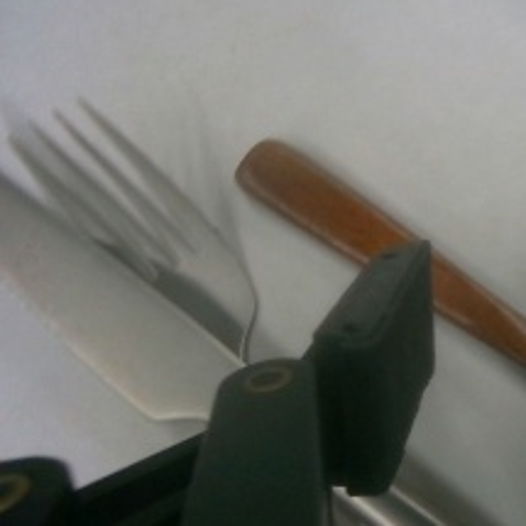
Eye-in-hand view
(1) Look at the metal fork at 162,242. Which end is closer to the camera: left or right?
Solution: right
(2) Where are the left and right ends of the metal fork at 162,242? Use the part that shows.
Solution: 29,124 and 269,338
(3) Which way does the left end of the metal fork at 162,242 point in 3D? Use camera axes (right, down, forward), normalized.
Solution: x=-0.64, y=-0.61, z=0.47
